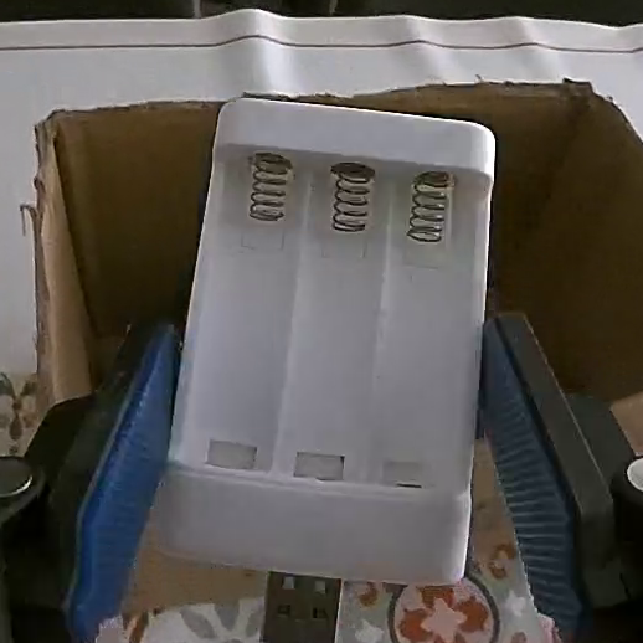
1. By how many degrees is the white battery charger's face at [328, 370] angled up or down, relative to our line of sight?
Up by 7 degrees.
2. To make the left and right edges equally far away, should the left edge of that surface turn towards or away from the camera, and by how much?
0 degrees.
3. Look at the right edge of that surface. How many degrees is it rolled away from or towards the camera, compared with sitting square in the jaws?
Towards by 1 degree.
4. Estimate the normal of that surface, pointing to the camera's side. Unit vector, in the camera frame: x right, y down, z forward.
x=0.00, y=-0.19, z=-0.98
